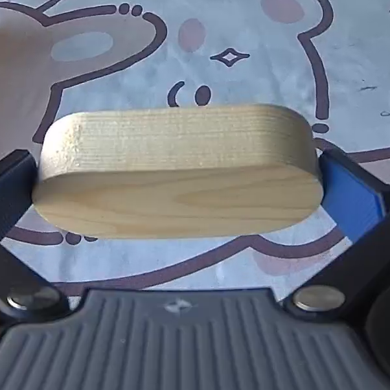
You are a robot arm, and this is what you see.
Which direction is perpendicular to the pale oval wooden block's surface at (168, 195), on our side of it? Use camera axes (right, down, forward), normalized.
[0.00, 0.80, -0.61]

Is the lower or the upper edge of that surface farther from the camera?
Lower.

